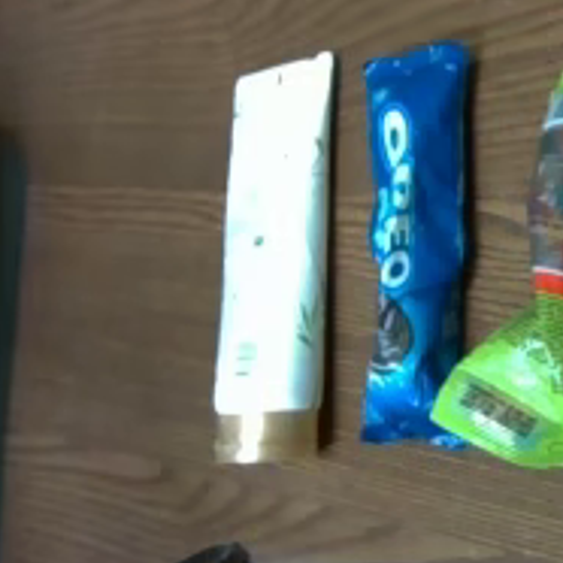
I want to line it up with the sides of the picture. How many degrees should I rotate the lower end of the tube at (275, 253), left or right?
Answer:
Turn it right by 2 degrees
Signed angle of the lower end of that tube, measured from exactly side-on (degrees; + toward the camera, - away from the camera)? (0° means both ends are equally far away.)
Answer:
16
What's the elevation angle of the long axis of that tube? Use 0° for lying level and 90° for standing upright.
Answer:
8 degrees
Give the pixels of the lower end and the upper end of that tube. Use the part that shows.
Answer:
(267, 461) and (284, 47)
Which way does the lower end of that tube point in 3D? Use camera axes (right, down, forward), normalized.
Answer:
(-0.03, 0.97, -0.25)
